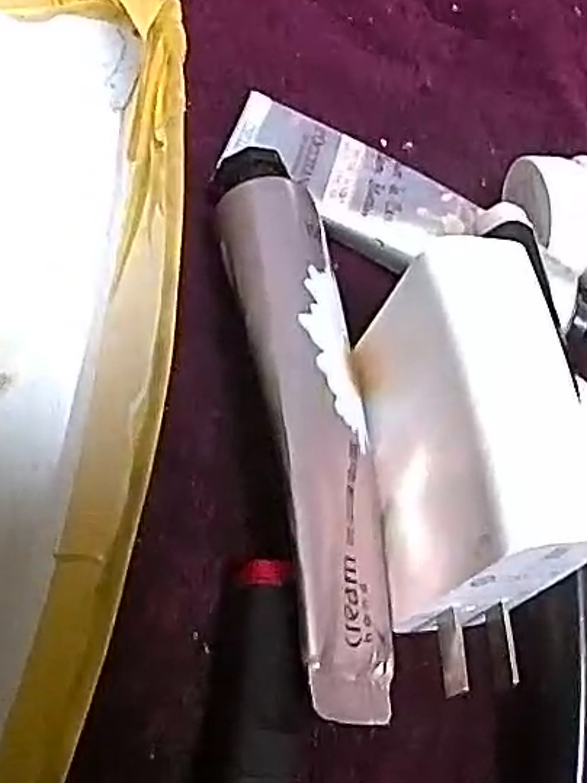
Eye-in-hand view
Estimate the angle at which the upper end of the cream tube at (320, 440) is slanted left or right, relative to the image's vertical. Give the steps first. Ends: upper (243, 156); lower (353, 731)
Result: 11° left
